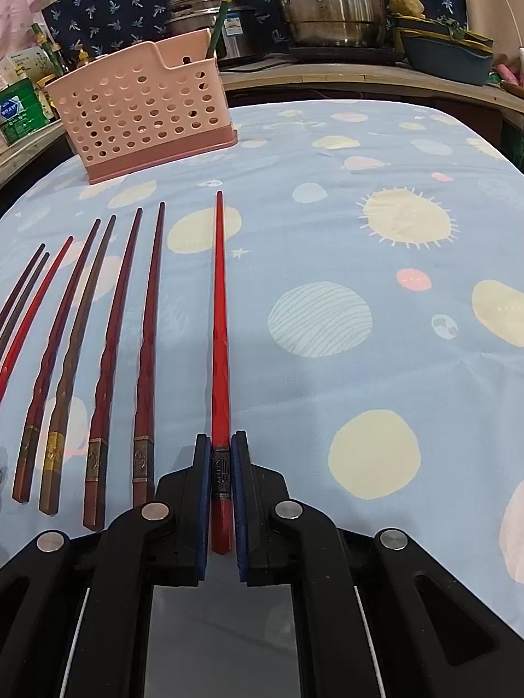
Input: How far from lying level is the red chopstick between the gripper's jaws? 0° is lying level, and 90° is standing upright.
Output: 3°
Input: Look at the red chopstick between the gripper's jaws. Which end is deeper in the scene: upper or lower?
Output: the upper end
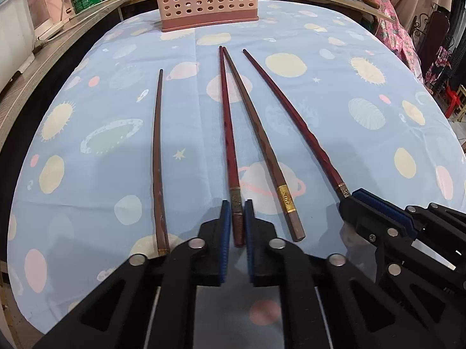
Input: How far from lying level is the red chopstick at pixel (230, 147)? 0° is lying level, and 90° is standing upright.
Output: 0°
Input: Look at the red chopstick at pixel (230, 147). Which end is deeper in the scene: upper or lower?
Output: the upper end
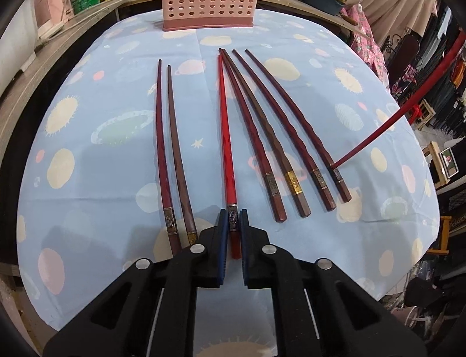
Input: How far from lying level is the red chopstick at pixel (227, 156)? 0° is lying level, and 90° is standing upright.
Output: 0°
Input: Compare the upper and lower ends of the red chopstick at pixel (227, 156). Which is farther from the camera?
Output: the upper end
